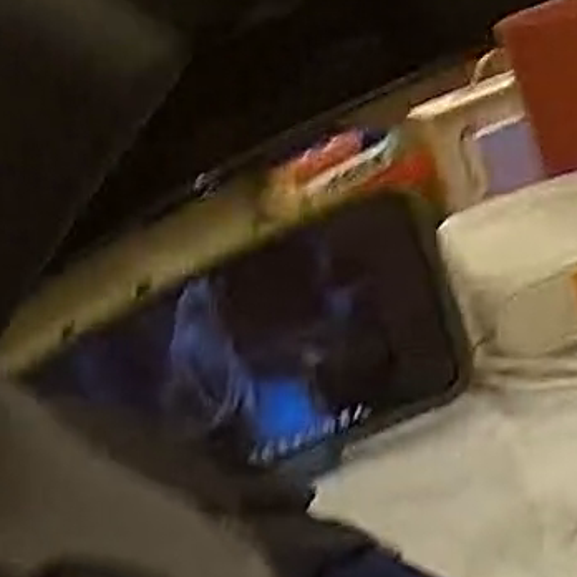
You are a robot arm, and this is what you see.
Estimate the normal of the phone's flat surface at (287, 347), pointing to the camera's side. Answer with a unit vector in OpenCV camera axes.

[-0.22, 0.01, -0.98]

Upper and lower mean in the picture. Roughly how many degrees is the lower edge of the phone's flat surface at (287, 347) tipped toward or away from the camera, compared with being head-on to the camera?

4 degrees away

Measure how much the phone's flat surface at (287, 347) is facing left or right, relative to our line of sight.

12 degrees left

